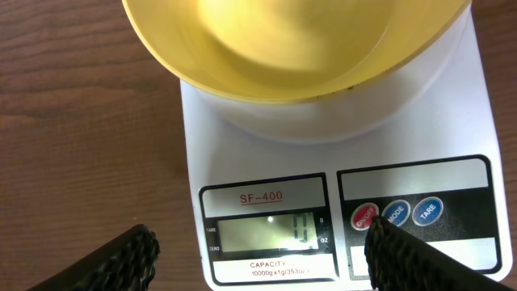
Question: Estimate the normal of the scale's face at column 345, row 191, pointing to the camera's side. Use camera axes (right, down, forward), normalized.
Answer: x=-0.18, y=0.02, z=-0.98

